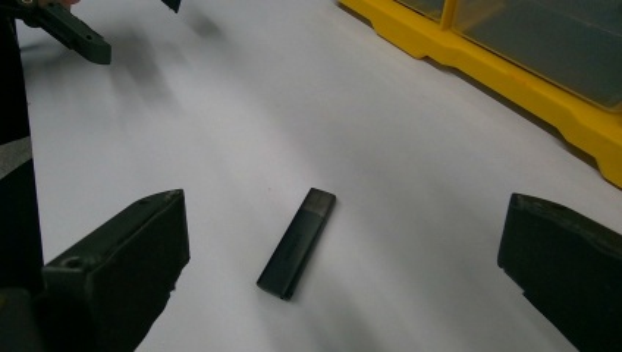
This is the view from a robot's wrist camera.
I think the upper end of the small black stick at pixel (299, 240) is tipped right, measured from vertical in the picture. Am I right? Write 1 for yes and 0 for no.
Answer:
1
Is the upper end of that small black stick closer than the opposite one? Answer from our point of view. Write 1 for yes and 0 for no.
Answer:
0
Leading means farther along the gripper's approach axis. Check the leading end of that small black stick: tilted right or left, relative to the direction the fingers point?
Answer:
right
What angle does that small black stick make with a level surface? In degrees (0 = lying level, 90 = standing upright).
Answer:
1°
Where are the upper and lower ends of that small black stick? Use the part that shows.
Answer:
(324, 190) and (271, 293)
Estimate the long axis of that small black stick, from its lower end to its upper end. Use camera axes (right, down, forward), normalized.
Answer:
[0.42, -0.76, 0.50]
